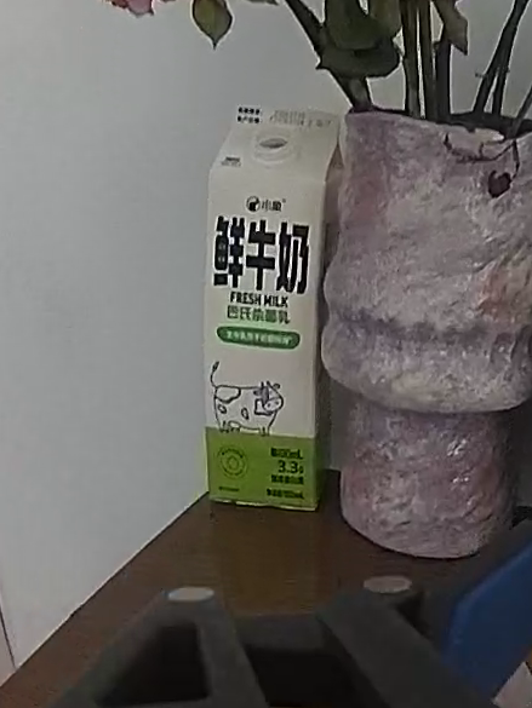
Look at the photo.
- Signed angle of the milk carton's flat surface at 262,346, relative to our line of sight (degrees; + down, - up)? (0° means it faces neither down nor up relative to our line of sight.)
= 16
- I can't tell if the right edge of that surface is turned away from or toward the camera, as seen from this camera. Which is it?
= toward
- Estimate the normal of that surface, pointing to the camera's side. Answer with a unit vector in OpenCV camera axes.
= x=-0.23, y=0.28, z=-0.93
